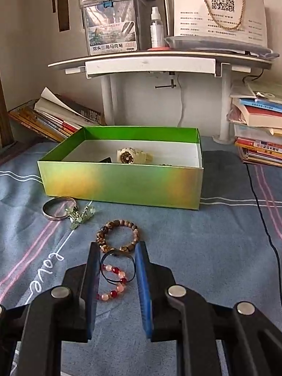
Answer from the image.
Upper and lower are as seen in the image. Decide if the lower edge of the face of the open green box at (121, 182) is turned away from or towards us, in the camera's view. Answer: away from us
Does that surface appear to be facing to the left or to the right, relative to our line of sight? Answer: to the left
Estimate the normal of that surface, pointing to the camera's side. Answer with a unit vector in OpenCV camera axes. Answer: (-0.19, 0.52, -0.83)
